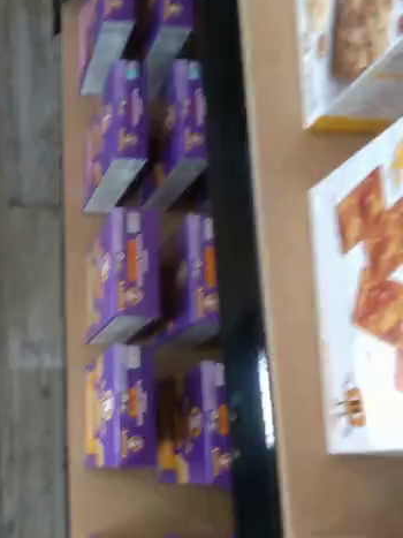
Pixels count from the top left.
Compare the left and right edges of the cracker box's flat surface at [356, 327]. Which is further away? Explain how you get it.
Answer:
Normal (right, down, forward): (-0.95, -0.05, -0.31)
Result: The left edge
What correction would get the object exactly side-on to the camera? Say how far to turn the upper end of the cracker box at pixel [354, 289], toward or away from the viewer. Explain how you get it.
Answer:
Ends: upper [352, 124]; lower [357, 455]
Axis, lower to upper (right, down, forward): (0.02, -0.99, 0.15)
Result: Turn it toward the viewer by 8°
